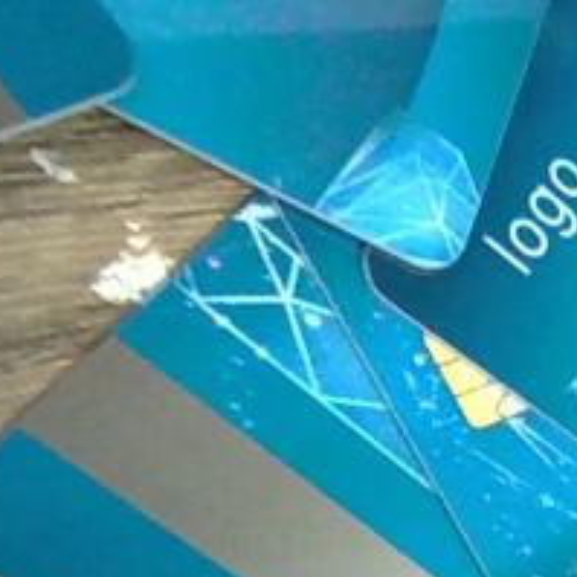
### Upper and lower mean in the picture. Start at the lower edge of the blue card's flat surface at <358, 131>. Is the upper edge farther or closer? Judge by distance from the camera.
Farther.

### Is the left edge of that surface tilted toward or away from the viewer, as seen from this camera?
Toward.

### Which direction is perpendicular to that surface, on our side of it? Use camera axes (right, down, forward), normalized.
(0.22, -0.32, -0.92)

